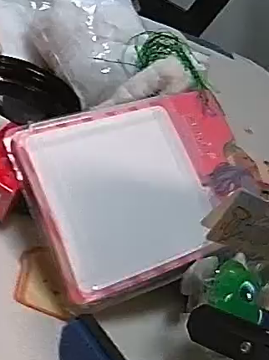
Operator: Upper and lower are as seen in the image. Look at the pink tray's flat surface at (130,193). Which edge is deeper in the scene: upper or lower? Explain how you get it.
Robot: Normal (right, down, forward): [0.44, -0.42, -0.79]
Result: upper
